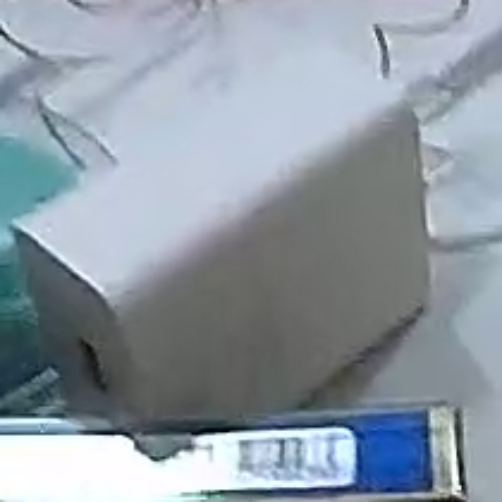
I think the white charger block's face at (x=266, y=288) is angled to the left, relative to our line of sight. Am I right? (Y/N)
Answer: N
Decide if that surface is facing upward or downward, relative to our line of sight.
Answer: down
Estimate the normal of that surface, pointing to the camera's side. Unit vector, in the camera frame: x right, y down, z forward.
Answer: (0.65, 0.35, -0.68)
